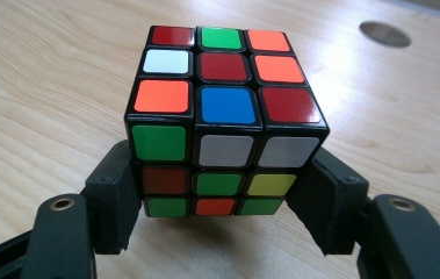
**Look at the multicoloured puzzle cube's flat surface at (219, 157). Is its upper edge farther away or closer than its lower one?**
closer

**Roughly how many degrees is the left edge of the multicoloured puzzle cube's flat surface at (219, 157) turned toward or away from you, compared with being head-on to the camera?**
6° toward

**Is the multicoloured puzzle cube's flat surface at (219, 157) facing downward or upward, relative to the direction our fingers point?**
down

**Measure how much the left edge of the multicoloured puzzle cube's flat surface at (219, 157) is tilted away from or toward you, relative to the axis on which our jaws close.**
0°

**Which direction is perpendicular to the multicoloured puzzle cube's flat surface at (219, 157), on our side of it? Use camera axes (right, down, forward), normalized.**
(0.07, 0.70, -0.71)

